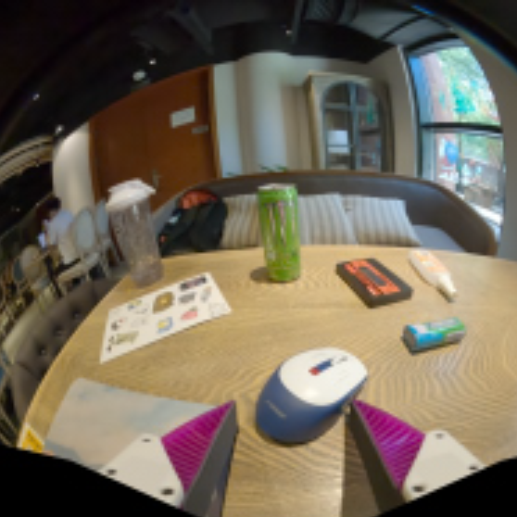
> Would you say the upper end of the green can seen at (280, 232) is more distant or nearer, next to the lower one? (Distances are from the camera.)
Nearer.
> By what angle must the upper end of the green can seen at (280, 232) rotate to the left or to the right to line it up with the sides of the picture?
Turn it 6° right.
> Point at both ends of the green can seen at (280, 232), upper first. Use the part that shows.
(275, 185) and (285, 280)
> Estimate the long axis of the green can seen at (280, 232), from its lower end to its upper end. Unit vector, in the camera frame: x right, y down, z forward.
[-0.14, -0.91, -0.40]
